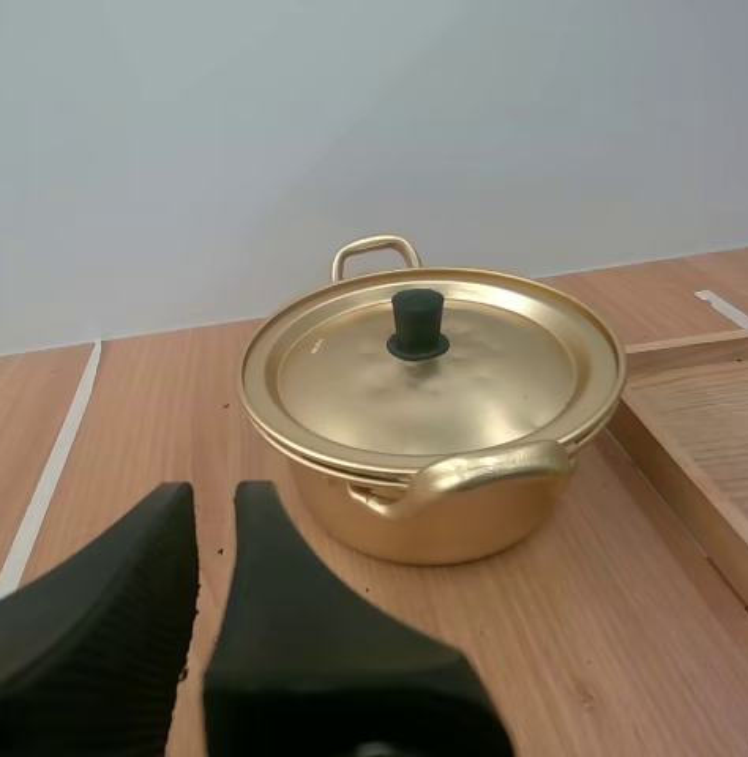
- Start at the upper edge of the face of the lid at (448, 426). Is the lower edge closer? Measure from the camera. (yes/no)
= Yes.
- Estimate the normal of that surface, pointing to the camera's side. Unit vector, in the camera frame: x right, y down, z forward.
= [-0.08, -0.82, -0.56]
